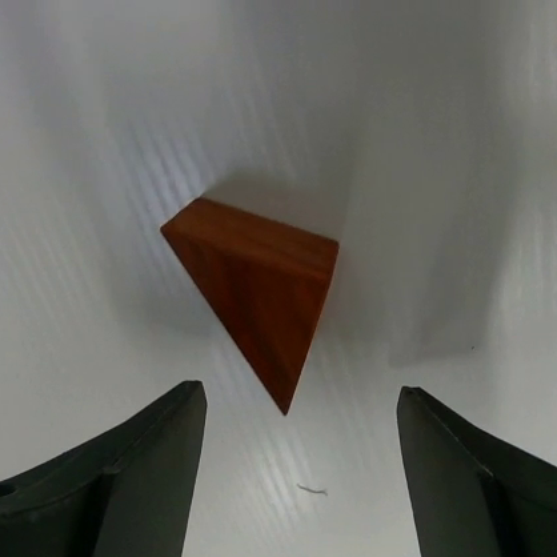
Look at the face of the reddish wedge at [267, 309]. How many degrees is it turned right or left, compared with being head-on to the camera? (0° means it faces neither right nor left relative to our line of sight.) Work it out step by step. Normal (right, down, forward): x=-0.15, y=0.38, z=-0.91
Result: 11° left.
